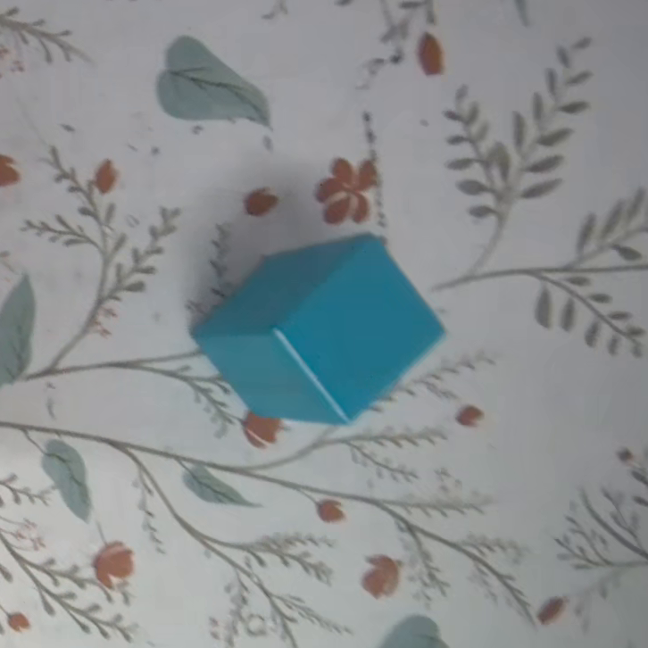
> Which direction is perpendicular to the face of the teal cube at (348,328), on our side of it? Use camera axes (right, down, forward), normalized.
[0.66, 0.01, -0.76]
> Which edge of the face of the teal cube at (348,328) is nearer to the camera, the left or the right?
The left edge.
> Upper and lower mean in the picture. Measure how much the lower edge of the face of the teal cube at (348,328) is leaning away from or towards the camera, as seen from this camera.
Away from the camera by 1 degree.
